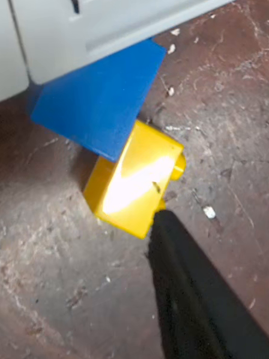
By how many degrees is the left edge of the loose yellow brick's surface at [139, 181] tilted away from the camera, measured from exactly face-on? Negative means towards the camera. -23
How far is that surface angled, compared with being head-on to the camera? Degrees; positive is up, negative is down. -22
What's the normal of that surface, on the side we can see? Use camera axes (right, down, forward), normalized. (0.35, 0.34, -0.87)
